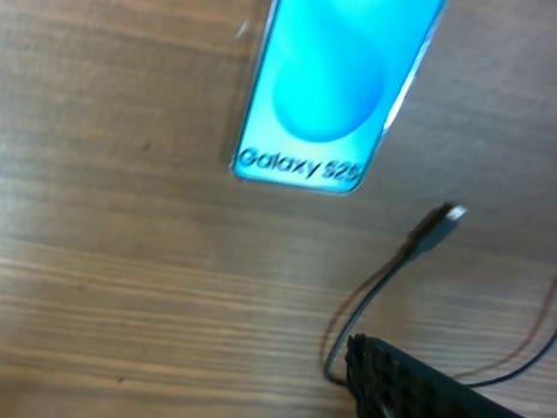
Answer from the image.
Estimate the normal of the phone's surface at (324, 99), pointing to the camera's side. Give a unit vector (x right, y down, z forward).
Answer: [0.25, 0.52, -0.82]
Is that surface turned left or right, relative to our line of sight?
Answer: right
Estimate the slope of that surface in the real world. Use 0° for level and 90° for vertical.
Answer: 1°
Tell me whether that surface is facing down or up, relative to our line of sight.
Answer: down
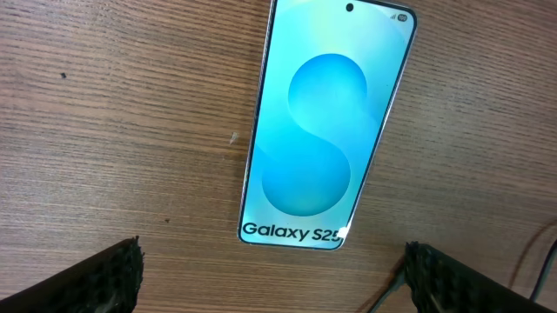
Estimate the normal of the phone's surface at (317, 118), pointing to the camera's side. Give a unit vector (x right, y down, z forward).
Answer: [0.08, 0.41, -0.91]
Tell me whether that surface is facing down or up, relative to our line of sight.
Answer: down
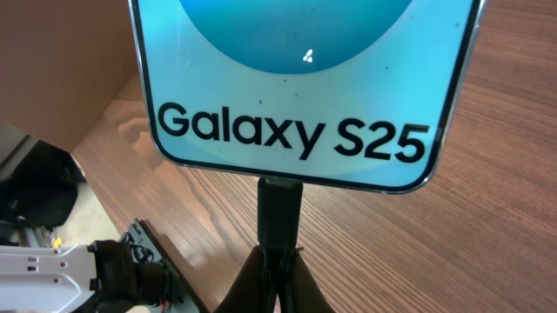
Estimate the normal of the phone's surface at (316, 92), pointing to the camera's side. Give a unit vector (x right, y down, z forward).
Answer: [-0.16, 0.34, -0.93]
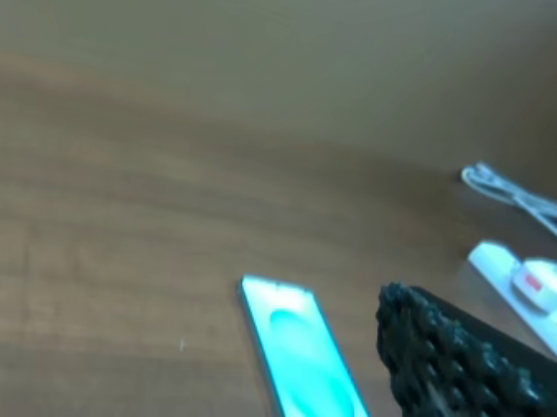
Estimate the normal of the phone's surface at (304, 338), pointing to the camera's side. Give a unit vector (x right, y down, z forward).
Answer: [0.47, -0.73, -0.49]
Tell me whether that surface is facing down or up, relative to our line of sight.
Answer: up
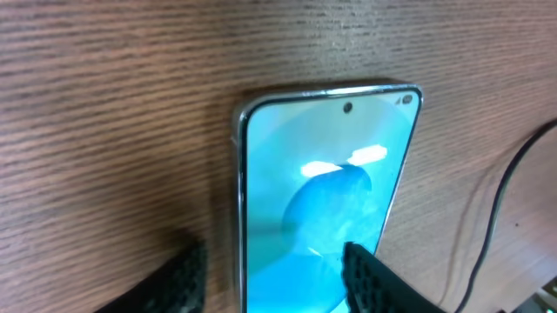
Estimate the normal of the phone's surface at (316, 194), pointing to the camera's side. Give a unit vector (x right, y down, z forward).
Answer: [0.42, 0.45, -0.79]
